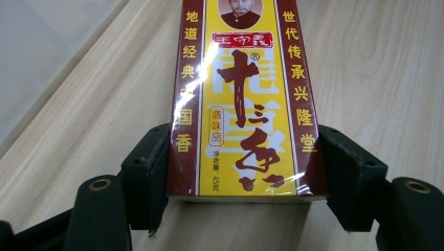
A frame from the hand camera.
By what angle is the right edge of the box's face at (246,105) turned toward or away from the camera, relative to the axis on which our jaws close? 0 degrees.
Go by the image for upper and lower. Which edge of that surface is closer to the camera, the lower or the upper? Lower.
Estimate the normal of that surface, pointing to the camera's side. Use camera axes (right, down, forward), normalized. (-0.01, -0.37, -0.93)
